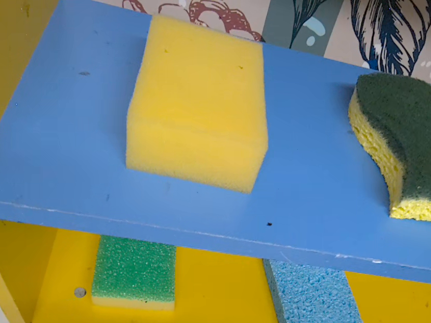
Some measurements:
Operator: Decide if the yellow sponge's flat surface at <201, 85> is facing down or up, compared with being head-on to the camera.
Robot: Up
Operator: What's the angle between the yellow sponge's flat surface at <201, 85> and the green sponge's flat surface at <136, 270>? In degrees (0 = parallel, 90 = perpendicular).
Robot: 2°
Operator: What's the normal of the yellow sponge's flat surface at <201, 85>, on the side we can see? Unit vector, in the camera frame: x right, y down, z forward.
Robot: (0.21, -0.75, -0.62)
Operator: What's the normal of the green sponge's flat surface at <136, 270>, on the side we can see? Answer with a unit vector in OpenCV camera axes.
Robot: (0.23, -0.74, -0.63)
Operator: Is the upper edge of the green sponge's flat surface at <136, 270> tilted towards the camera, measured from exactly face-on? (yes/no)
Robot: No
